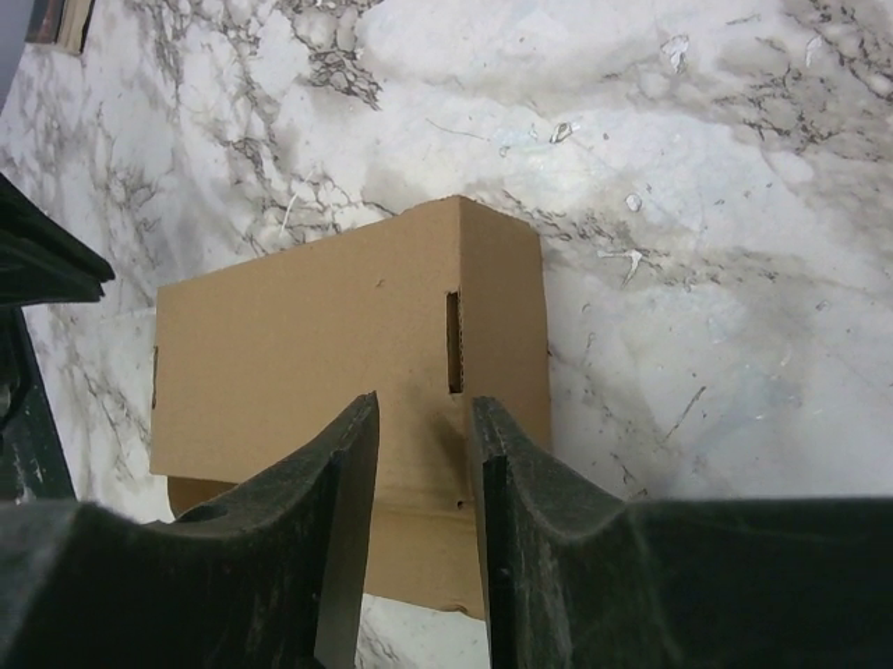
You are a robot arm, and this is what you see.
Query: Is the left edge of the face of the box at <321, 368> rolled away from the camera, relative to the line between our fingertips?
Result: Yes
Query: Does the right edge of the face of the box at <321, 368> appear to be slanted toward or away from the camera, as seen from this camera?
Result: Toward the camera
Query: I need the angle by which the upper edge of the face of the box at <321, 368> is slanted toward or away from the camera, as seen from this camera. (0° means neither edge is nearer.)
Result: Away from the camera by 5°
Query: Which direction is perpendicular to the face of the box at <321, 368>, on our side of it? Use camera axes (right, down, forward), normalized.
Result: (-0.59, -0.10, -0.80)
